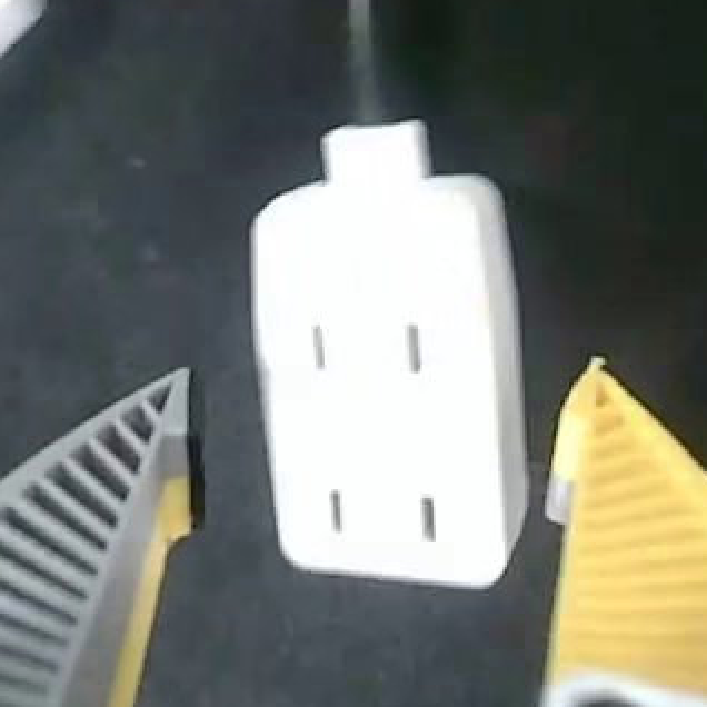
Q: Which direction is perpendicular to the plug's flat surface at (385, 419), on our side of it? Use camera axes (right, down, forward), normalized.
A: x=-0.19, y=0.29, z=-0.94
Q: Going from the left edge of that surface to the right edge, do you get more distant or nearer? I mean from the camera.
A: nearer
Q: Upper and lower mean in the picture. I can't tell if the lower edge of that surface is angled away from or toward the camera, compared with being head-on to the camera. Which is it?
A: away from the camera
